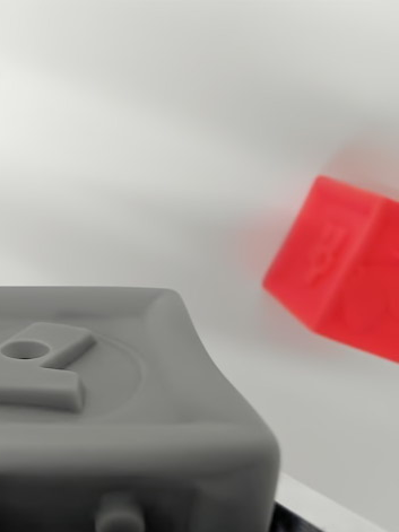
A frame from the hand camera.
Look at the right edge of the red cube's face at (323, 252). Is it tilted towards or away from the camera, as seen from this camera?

Towards the camera

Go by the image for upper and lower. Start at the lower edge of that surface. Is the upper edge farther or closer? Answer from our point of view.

Farther

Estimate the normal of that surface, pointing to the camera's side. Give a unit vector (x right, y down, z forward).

(-0.88, -0.34, -0.34)

